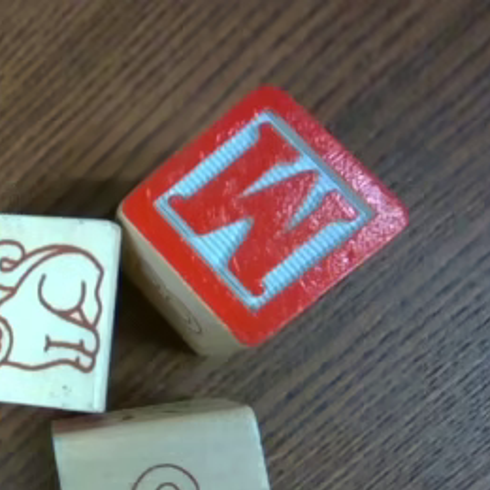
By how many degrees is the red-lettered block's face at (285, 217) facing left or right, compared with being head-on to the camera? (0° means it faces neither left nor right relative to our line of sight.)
20° right
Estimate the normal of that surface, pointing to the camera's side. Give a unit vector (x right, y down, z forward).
[0.28, -0.21, -0.94]
